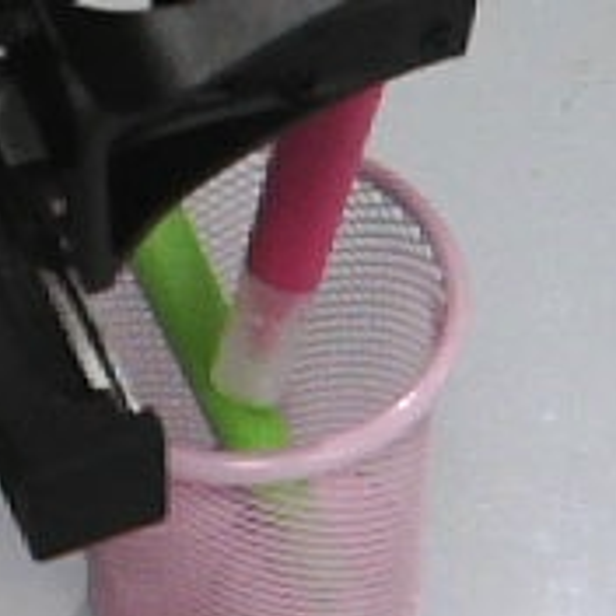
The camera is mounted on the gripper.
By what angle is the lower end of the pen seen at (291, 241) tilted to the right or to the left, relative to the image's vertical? 19° left
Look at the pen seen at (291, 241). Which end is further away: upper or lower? lower
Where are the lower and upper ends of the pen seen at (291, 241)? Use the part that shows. (238, 398) and (347, 75)
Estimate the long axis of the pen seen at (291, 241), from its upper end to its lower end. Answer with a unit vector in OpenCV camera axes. x=-0.22, y=0.55, z=0.81
